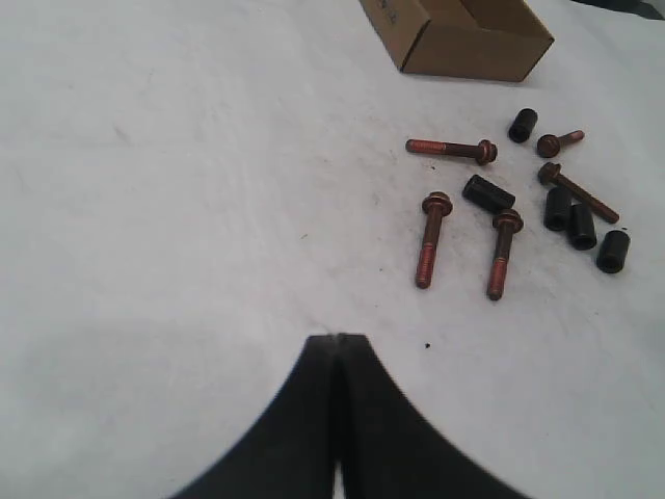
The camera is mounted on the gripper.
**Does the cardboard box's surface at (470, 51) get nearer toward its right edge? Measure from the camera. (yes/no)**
No.

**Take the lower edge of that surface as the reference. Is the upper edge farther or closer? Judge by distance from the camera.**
Closer.

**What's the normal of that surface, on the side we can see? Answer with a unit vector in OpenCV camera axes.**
[0.32, 0.83, -0.46]

